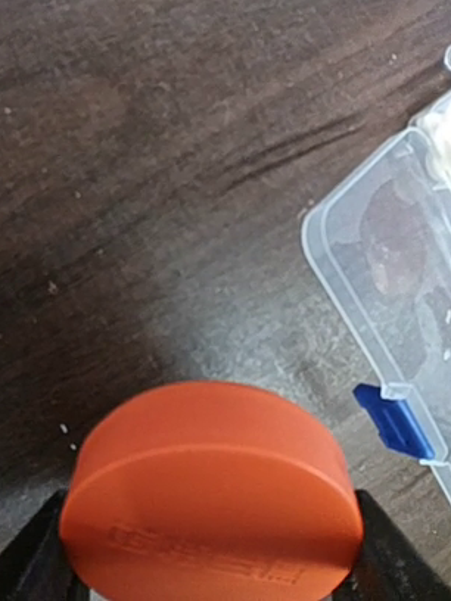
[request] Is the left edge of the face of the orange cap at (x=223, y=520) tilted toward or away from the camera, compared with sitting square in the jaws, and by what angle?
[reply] 0 deg.
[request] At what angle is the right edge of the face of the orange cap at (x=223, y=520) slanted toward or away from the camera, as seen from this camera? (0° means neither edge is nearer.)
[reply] 1 deg away from the camera.
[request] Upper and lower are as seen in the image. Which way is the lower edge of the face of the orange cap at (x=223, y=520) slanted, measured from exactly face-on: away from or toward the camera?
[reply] Away from the camera.
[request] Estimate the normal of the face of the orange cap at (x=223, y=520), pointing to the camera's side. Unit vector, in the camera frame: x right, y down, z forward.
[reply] [0.02, 0.36, -0.93]
